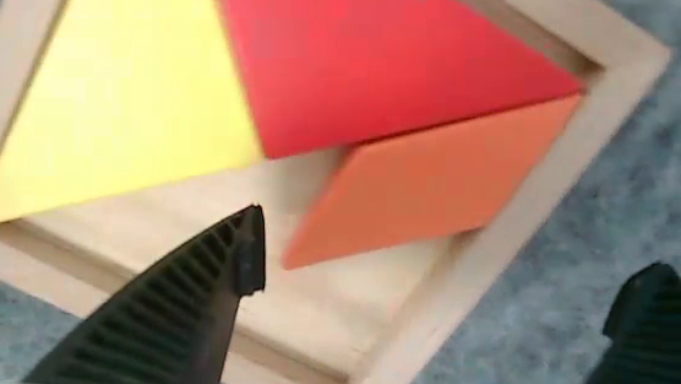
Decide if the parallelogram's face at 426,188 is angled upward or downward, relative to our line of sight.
down
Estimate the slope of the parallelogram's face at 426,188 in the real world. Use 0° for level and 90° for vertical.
2°
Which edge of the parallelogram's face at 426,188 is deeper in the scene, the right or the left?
right
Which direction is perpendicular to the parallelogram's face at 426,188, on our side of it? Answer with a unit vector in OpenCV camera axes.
[0.09, 0.44, -0.89]
